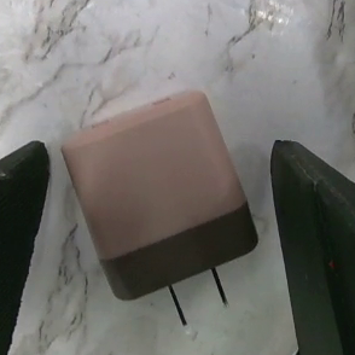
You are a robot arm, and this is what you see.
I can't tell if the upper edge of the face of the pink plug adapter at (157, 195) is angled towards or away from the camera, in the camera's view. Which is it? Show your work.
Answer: Normal (right, down, forward): (0.07, 0.18, -0.98)
Result: towards the camera
